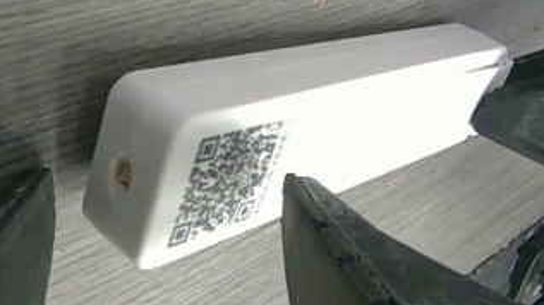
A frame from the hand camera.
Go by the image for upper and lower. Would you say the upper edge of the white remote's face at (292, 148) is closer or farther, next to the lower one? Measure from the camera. closer
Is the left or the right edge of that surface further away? the right edge
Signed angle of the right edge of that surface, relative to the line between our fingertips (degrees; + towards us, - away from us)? -41
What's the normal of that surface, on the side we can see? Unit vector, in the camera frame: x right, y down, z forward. [0.73, 0.45, -0.51]
